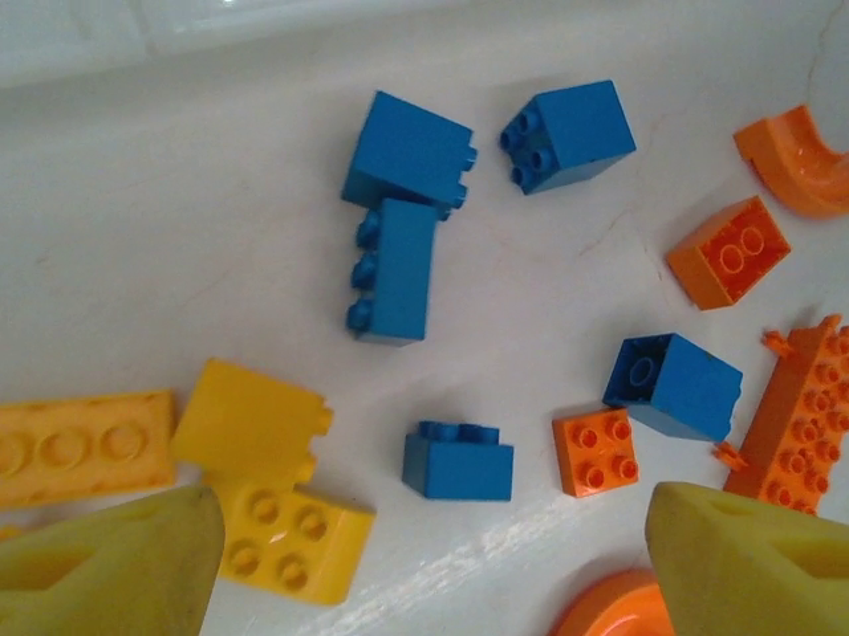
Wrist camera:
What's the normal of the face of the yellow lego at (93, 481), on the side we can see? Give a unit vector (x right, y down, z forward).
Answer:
(0.31, -0.12, -0.94)
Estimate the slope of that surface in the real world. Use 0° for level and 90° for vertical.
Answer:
2 degrees.
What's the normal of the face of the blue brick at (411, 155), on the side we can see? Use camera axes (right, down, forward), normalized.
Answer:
(0.28, -0.12, -0.95)
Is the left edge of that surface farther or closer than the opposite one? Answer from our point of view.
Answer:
Closer.
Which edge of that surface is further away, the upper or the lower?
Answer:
Upper.
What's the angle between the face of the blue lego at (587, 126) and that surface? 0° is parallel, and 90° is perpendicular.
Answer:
0 degrees.
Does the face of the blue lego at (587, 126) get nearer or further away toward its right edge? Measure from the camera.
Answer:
Further away.
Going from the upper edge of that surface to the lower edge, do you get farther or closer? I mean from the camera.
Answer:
Closer.
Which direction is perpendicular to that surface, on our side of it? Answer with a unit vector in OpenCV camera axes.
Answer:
(0.28, -0.13, -0.95)
